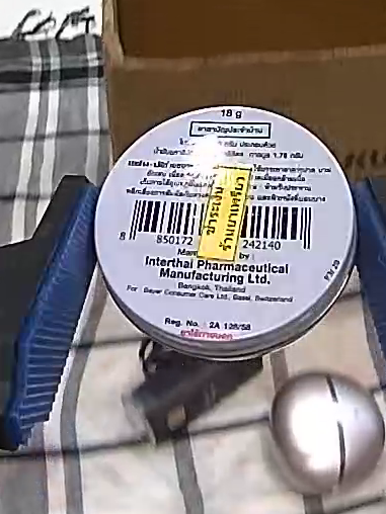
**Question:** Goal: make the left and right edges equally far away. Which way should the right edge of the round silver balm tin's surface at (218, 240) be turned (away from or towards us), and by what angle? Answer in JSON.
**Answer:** {"turn": "away", "degrees": 5}

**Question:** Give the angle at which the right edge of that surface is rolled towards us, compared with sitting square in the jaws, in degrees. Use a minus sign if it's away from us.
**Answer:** 5

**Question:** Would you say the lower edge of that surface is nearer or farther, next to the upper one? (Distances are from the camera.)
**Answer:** nearer

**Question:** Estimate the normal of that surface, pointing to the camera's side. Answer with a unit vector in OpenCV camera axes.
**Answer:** (-0.12, -0.33, -0.94)

